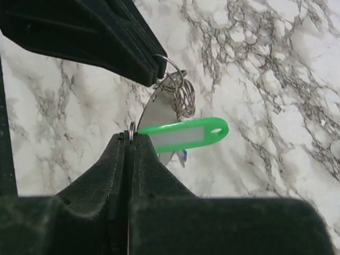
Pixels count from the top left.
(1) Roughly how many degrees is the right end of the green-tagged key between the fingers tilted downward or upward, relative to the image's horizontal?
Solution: upward by 9°
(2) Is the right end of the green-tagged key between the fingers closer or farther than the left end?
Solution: farther
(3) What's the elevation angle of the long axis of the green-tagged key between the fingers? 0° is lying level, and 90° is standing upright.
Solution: 3°
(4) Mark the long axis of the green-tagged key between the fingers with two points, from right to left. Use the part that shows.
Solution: (228, 128) and (140, 143)
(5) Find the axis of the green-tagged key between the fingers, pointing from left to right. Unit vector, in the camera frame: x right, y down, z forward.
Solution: x=0.98, y=-0.16, z=0.11
